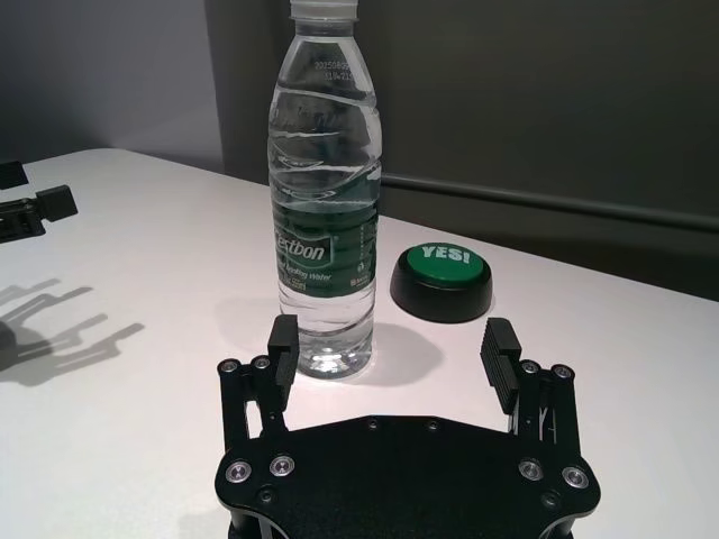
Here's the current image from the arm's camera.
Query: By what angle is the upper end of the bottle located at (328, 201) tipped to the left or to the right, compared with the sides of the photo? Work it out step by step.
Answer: Ends: upper (320, 0); lower (336, 377)
Result: To the left by 3°
